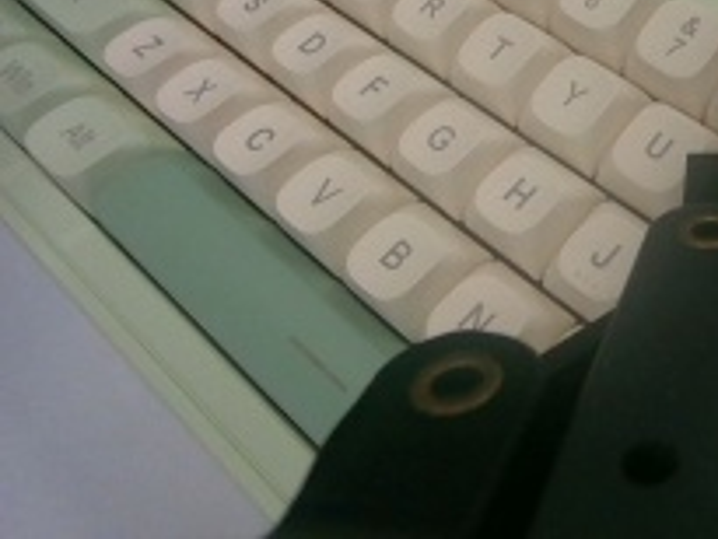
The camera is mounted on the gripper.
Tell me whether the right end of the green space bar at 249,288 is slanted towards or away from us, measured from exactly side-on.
towards
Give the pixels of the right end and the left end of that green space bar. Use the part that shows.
363,402 and 123,163
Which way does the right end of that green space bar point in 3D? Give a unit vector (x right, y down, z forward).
x=0.57, y=0.56, z=-0.61
